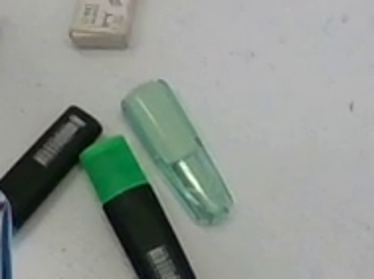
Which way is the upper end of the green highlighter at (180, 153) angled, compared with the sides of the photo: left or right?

Left

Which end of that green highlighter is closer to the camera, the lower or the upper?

Lower

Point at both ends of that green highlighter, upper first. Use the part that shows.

(138, 86) and (222, 220)

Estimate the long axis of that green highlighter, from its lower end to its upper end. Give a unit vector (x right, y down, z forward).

x=-0.52, y=-0.80, z=0.30

